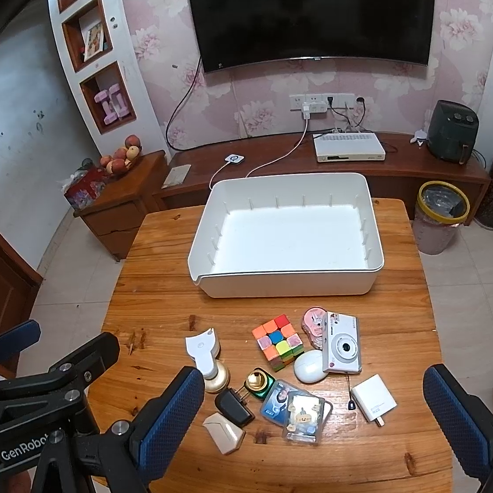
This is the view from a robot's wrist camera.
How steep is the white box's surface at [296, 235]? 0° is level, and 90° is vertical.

0 degrees

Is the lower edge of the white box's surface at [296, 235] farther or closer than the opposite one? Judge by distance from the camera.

closer

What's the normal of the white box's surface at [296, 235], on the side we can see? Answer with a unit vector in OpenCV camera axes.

[-0.23, -0.63, -0.74]

